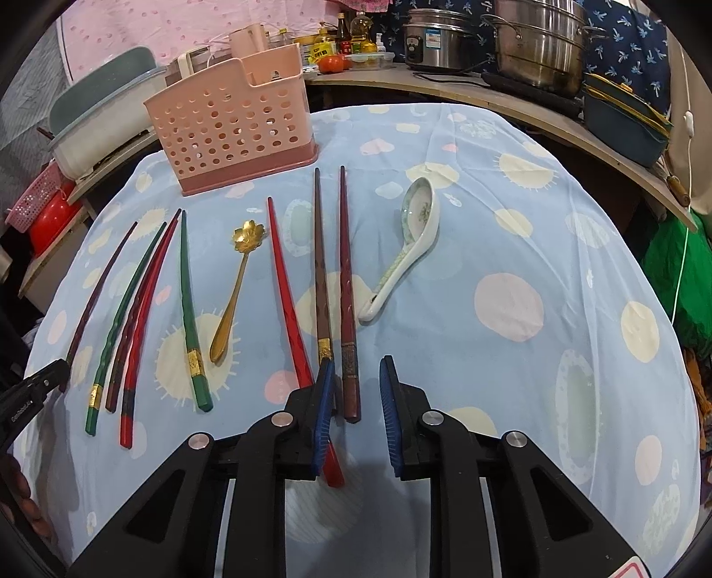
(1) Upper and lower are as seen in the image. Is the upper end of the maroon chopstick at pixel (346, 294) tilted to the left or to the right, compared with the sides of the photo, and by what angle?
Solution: to the left by 2 deg
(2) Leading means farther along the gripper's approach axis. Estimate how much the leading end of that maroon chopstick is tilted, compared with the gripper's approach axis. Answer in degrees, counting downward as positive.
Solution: -38
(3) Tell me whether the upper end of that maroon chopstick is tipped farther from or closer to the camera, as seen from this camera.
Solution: farther from the camera
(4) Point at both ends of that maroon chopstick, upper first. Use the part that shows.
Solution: (342, 166) and (353, 423)
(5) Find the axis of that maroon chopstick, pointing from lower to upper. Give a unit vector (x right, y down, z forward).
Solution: x=-0.05, y=-0.77, z=0.64
